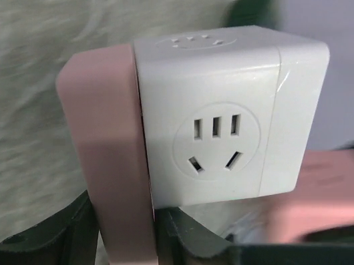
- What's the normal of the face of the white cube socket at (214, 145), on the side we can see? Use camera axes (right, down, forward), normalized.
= (0.16, 0.41, -0.90)
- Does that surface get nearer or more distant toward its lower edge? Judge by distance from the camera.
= more distant
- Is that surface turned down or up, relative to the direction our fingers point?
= up
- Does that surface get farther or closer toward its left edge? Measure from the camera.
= closer
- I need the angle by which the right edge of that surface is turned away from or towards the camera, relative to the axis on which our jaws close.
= away from the camera by 2 deg
